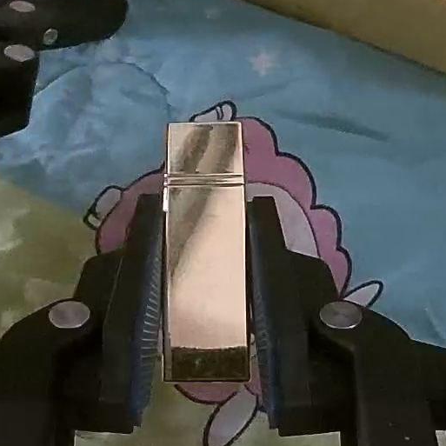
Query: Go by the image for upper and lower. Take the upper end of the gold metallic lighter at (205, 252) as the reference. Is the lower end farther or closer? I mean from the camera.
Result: closer
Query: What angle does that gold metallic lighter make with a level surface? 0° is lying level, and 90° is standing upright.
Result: 1 degree
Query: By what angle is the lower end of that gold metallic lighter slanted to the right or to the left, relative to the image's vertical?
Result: 1 degree left
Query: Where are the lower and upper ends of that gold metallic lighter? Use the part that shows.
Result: (202, 383) and (208, 119)
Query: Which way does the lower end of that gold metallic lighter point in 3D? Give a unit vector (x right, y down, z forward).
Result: x=-0.01, y=0.96, z=-0.30
